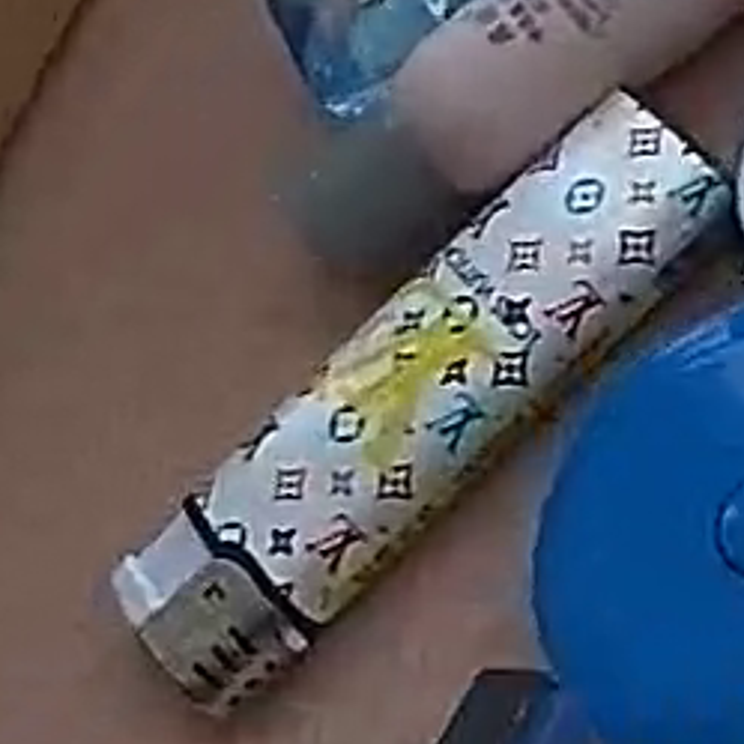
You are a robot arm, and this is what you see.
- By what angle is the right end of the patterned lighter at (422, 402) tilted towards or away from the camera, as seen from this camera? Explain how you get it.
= Ends: right (694, 143); left (156, 665)
Axis, left to right (right, down, forward): [0.72, -0.69, -0.08]
Result: Towards by 4 degrees.
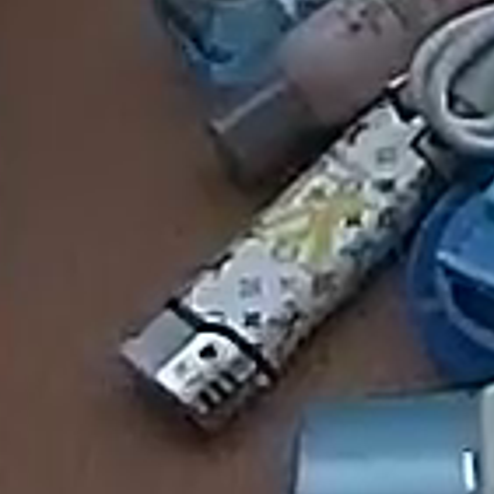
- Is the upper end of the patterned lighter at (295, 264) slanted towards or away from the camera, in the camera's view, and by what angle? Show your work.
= Ends: upper (425, 122); lower (165, 404)
Axis, lower to upper (right, down, forward): [0.66, -0.71, 0.23]
Result: Away by 14 degrees.
